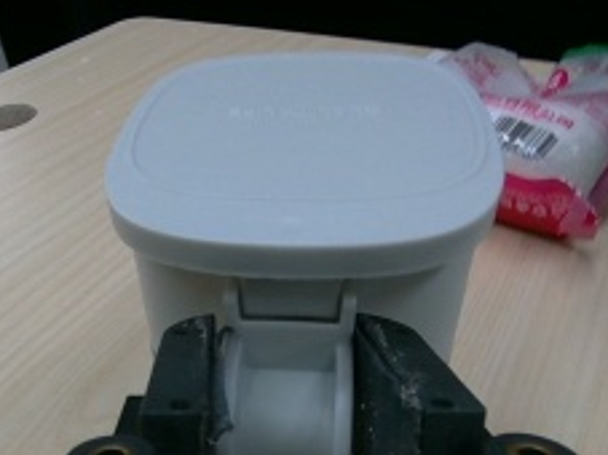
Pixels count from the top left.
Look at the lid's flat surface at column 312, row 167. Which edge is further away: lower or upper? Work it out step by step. Normal (right, down, forward): (0.01, -0.78, -0.63)
Result: The upper edge.
